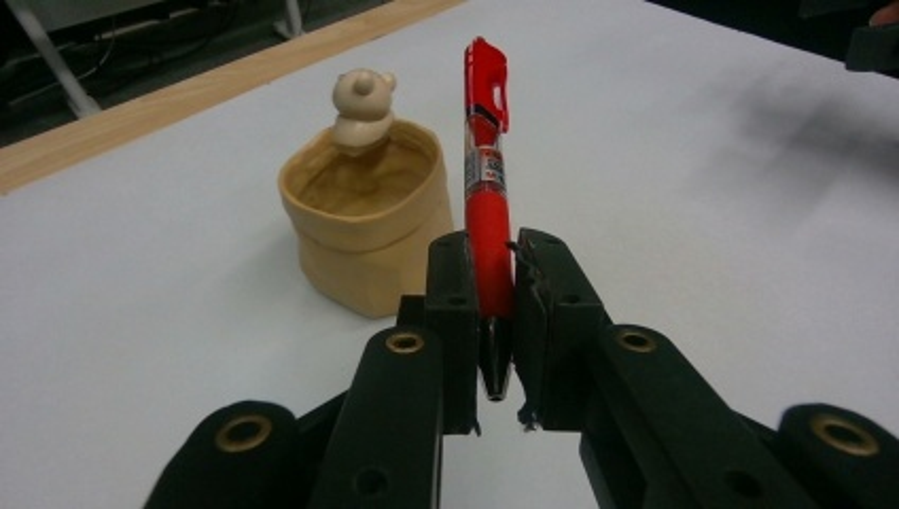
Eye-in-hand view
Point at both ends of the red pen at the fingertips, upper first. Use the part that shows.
<483, 38> and <498, 399>
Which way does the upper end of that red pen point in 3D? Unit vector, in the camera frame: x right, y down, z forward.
x=0.01, y=-0.86, z=0.50
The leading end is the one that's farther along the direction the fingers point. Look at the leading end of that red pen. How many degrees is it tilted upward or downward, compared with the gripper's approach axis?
42 degrees upward.
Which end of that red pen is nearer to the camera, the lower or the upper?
The lower end.
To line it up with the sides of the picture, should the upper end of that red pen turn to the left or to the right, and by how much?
Turn it 2 degrees to the right.
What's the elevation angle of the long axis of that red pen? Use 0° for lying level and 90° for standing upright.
10 degrees.
